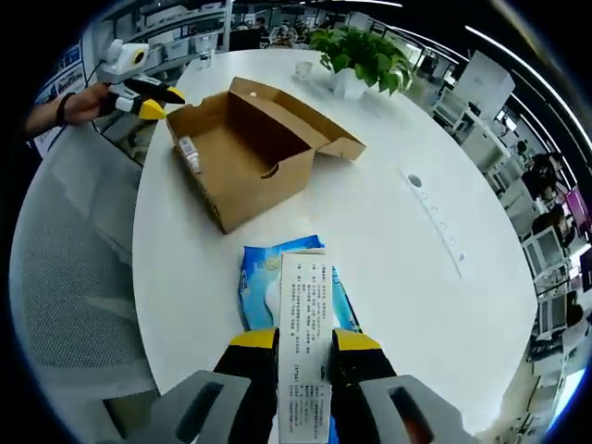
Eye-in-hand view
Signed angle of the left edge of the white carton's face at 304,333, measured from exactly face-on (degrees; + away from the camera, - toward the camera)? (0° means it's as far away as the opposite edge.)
-3
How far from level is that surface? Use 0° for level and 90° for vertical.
7 deg
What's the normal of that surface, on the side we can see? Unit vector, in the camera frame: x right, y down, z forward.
(0.02, -0.46, -0.89)
